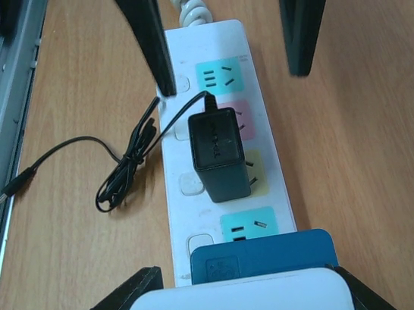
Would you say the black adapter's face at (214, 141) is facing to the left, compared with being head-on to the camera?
yes
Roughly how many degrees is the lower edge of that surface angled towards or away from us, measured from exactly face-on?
30 deg towards
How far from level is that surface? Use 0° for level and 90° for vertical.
1 deg
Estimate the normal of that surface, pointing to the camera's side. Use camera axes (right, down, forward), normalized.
[-0.16, -0.45, -0.88]
